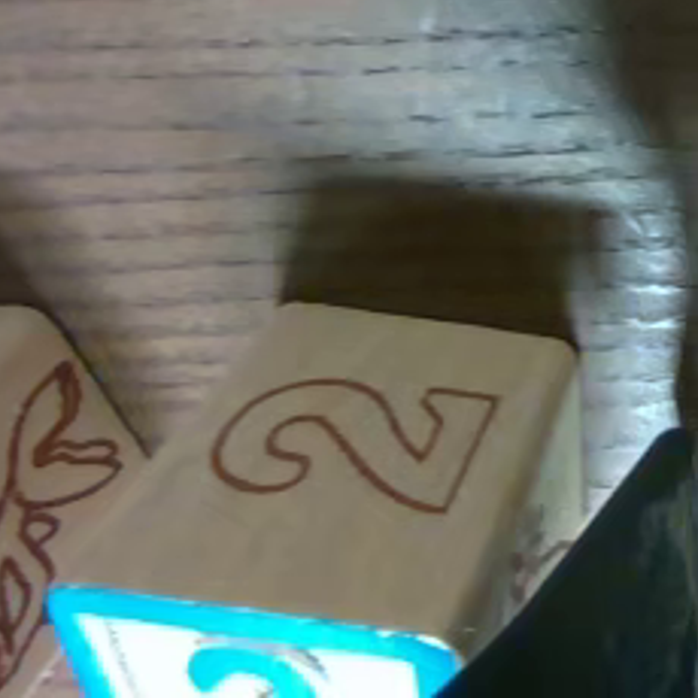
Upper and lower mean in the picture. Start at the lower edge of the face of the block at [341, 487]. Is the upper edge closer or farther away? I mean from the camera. farther away
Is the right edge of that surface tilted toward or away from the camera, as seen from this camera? toward
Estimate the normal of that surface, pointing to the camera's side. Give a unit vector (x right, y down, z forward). (-0.17, -0.68, -0.72)
